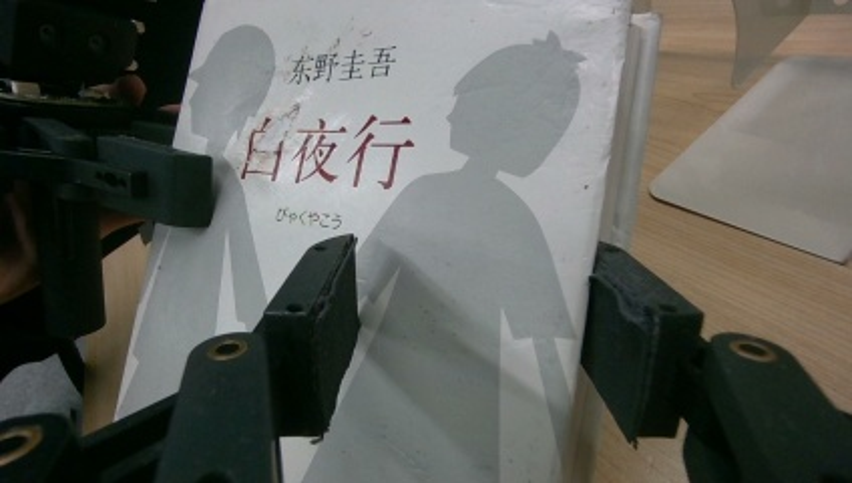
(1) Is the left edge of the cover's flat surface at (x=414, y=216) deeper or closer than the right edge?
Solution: Deeper
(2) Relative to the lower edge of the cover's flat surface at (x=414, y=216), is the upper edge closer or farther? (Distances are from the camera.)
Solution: Farther
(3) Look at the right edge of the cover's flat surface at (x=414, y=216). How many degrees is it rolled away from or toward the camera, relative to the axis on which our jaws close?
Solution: Toward the camera by 29 degrees
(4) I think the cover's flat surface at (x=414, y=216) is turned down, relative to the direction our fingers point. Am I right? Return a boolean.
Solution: False
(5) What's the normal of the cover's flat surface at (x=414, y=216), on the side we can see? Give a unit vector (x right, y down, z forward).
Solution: x=-0.48, y=-0.16, z=-0.86
